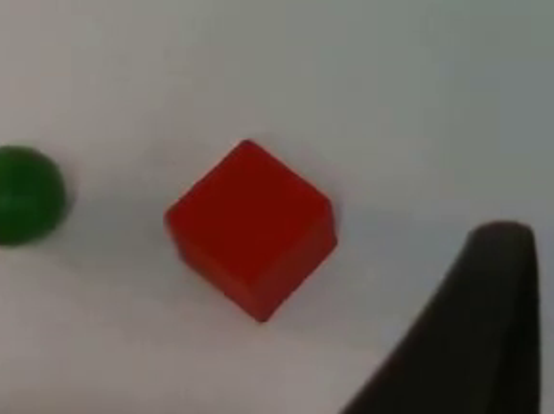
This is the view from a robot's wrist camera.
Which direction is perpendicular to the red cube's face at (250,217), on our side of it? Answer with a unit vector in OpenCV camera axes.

[-0.12, -0.45, -0.89]

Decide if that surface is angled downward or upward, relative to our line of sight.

Up.

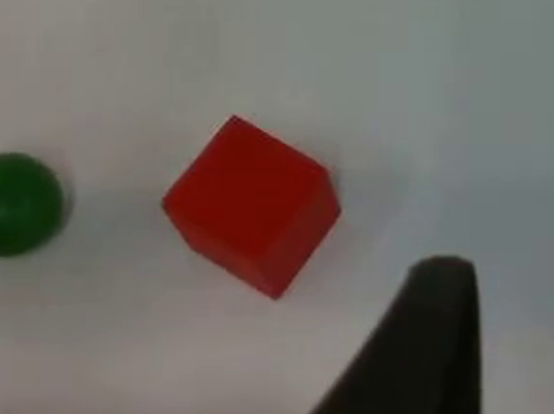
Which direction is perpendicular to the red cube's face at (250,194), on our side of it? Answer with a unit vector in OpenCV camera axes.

[-0.20, -0.41, -0.89]

